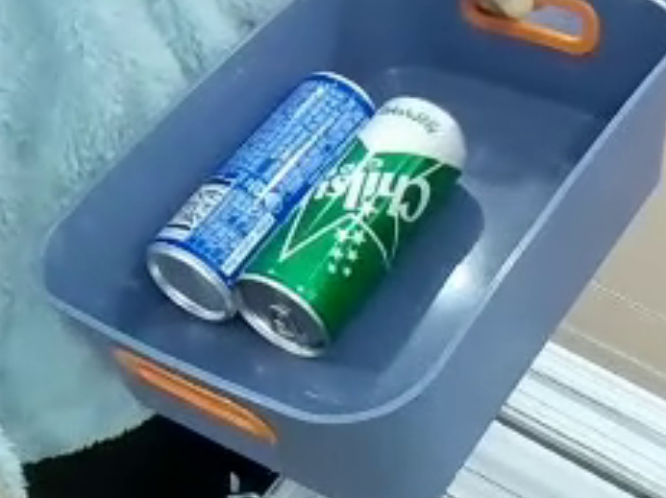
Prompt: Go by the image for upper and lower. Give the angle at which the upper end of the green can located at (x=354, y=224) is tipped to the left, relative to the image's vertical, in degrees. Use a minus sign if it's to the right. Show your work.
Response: Ends: upper (x=448, y=114); lower (x=263, y=336)
Result: -40

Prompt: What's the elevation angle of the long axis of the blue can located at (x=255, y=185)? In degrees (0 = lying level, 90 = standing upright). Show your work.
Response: Ends: upper (x=352, y=81); lower (x=162, y=293)
Axis, lower to upper (right, down, forward): [0.55, -0.68, 0.48]
Up: [-0.14, -0.66, -0.74]
Result: 1 degree

